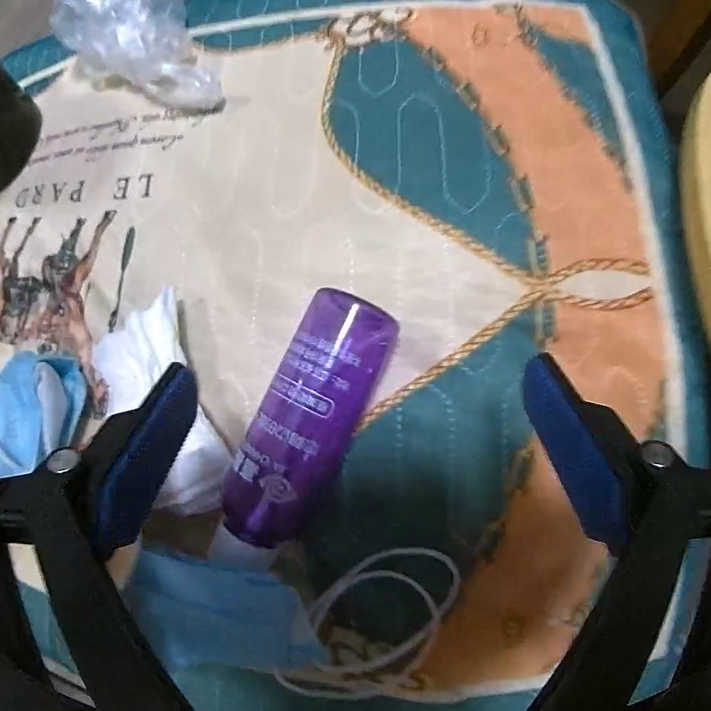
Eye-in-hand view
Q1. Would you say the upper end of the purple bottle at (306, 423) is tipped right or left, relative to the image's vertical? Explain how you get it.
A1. Ends: upper (363, 299); lower (249, 545)
Result: right

